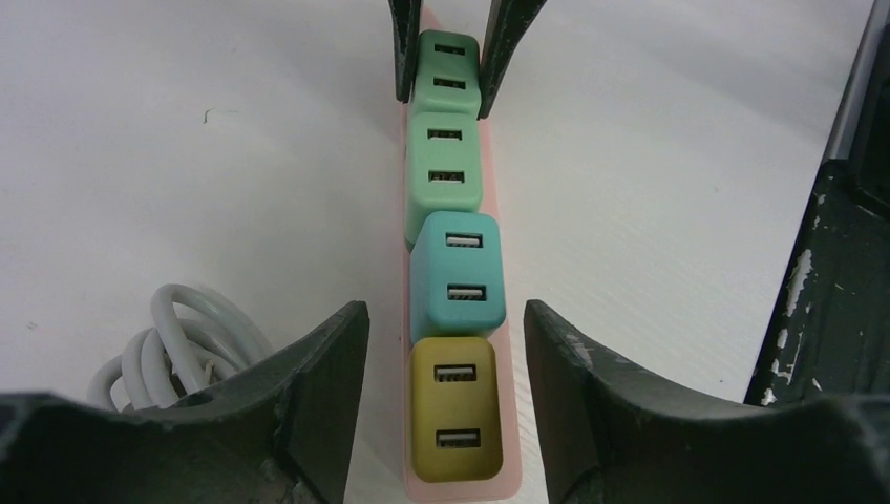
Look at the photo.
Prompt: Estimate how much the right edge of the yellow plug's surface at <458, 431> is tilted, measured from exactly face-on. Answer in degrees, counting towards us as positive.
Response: -7

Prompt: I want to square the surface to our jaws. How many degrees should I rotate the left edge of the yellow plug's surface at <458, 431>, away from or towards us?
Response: turn it 7 degrees away from us

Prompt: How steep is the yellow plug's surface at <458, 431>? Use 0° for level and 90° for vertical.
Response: 4 degrees

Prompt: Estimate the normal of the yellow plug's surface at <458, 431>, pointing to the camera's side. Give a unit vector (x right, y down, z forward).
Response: [0.10, -0.35, -0.93]

